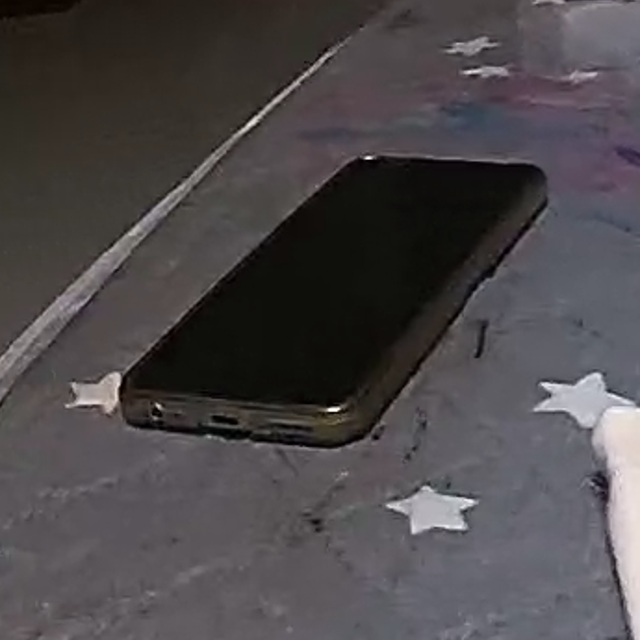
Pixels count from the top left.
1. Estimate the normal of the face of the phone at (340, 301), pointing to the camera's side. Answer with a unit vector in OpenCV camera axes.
[-0.14, -0.88, -0.46]
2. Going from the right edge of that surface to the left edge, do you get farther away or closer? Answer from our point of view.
farther away
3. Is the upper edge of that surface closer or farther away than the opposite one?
farther away
